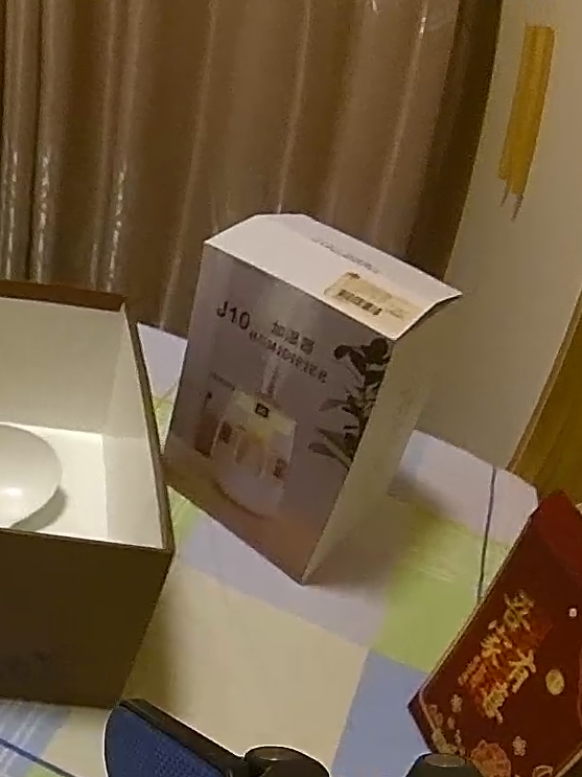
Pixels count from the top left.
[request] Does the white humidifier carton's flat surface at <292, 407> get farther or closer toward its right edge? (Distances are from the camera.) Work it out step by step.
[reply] Normal (right, down, forward): (-0.49, 0.29, -0.82)
Result: Closer.
